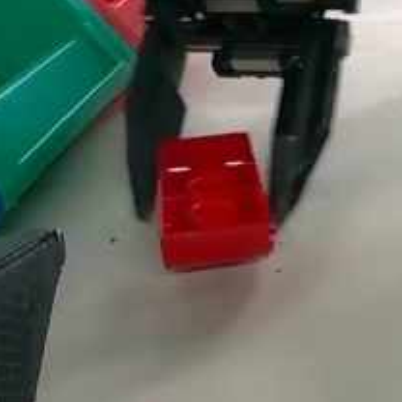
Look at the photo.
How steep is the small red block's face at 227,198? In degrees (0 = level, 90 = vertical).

11°.

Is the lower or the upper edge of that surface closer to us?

Lower.

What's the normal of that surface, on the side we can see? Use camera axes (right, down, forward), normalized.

x=-0.14, y=-0.74, z=-0.66

